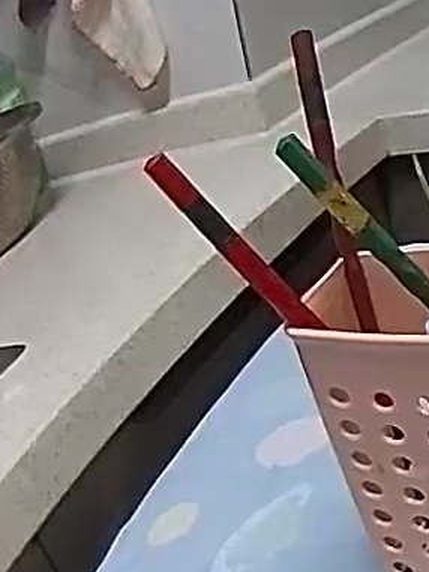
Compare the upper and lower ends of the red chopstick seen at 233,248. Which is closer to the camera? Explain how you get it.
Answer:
Ends: upper 149,157; lower 320,337
Axis, lower to upper (right, down, forward): (-0.69, -0.64, -0.35)
Result: the upper end
